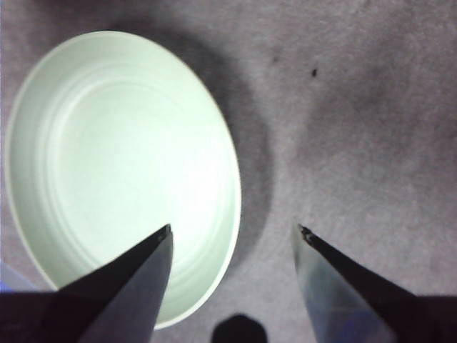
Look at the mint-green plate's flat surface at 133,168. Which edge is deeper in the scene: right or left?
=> left
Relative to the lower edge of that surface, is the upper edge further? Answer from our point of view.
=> no
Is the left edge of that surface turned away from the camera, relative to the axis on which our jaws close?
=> yes
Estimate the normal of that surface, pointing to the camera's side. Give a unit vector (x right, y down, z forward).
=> x=-0.46, y=0.15, z=-0.87
